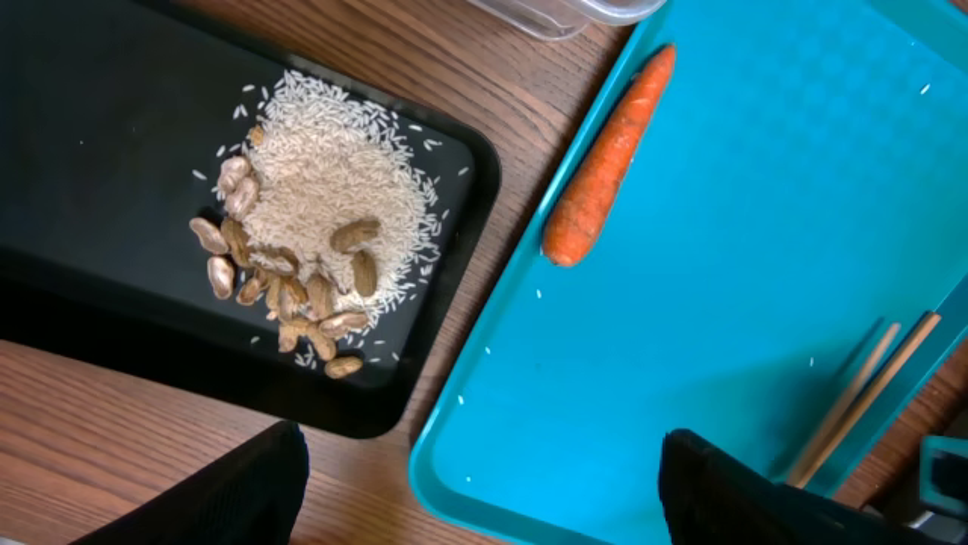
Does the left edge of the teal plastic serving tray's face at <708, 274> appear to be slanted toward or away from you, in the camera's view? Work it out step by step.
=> Normal (right, down, forward): (0.08, 0.32, -0.94)
Result: toward me
